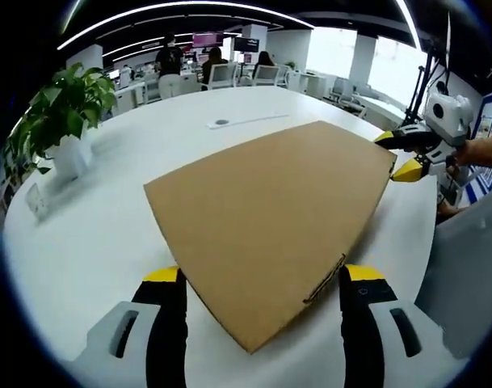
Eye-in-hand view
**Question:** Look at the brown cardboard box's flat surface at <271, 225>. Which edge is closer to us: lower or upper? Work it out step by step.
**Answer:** Normal (right, down, forward): [-0.01, -0.72, -0.69]
Result: the lower edge

